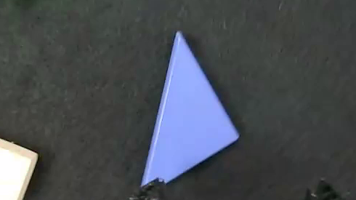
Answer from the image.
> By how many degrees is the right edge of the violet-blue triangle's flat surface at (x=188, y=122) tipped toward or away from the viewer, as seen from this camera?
9 degrees away
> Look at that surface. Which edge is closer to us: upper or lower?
upper
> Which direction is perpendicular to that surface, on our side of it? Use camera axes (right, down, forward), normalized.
(0.12, 0.10, -0.99)
